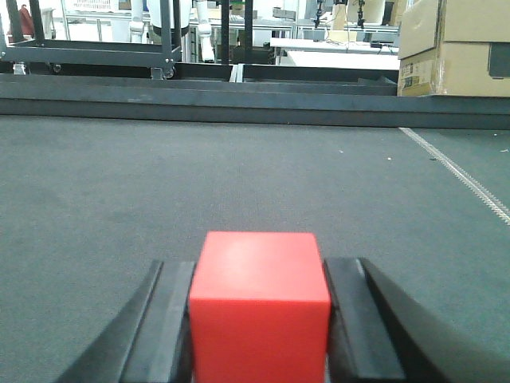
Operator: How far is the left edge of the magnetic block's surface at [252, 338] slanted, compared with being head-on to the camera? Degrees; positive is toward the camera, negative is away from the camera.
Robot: -3
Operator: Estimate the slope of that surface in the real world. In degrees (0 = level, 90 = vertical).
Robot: 83 deg
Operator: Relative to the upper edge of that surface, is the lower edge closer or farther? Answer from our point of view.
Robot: Farther
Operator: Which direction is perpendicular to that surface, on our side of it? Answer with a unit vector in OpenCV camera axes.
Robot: x=-0.03, y=0.35, z=-0.94
